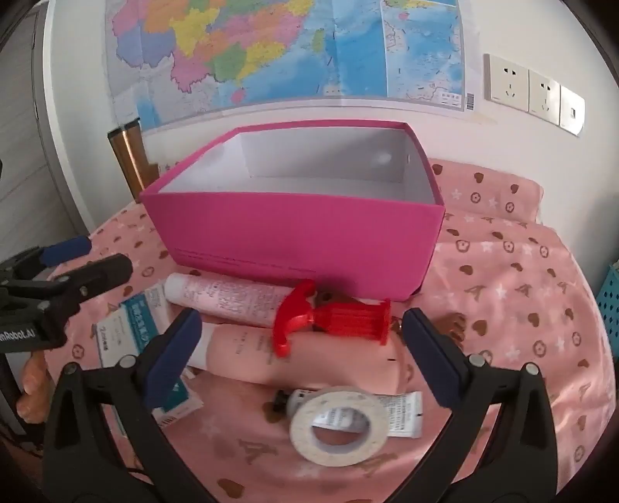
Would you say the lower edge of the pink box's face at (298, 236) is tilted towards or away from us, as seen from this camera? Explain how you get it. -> Normal (right, down, forward): (-0.24, 0.68, -0.69)
Result: Away
